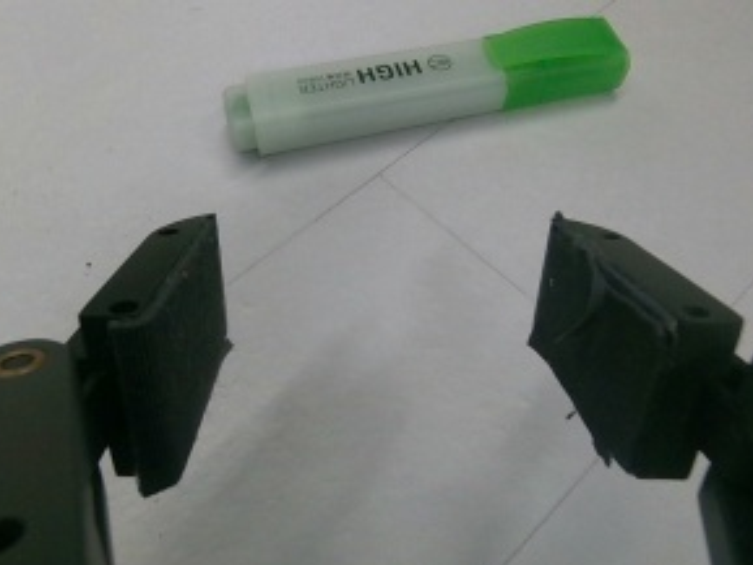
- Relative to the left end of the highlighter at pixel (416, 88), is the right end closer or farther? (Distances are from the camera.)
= farther
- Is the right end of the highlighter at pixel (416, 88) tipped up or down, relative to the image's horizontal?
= up
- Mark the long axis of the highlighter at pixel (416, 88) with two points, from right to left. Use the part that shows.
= (629, 46) and (227, 125)
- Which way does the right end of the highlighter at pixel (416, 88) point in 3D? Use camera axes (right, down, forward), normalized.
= (0.97, -0.22, 0.14)
